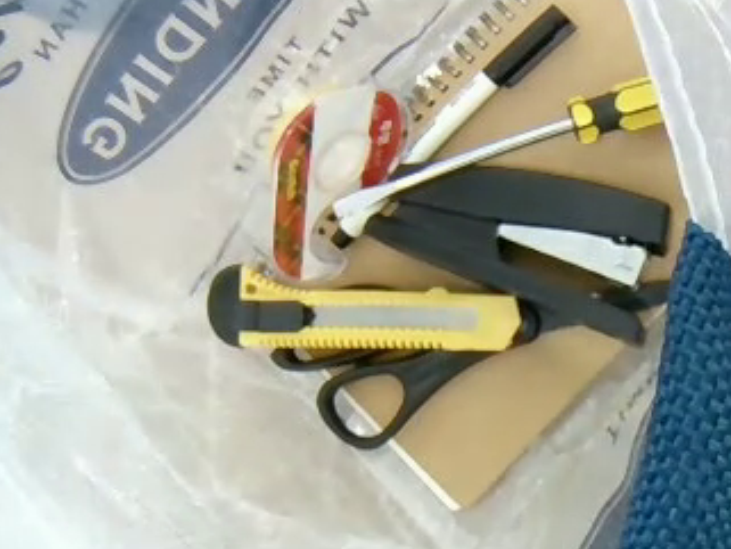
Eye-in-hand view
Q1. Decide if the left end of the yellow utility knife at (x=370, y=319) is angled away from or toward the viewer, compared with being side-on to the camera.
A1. Away.

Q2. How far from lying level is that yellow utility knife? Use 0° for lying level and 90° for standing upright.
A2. 4°.

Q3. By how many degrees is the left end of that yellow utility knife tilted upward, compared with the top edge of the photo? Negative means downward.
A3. 3

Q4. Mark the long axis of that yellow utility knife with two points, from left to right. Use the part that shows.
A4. (x=206, y=314) and (x=533, y=329)

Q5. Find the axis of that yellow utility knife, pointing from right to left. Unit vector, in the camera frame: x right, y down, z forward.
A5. [-0.95, -0.05, 0.32]

